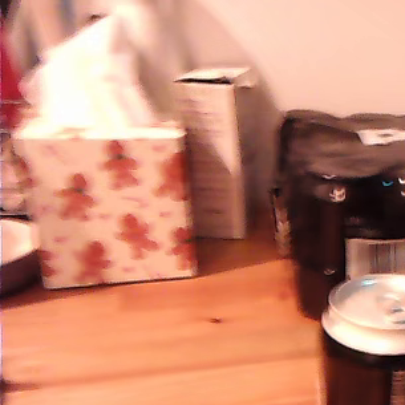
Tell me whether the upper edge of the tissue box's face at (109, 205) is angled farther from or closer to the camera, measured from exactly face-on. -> closer
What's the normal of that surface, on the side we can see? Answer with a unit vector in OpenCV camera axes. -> (0.05, 0.30, -0.95)
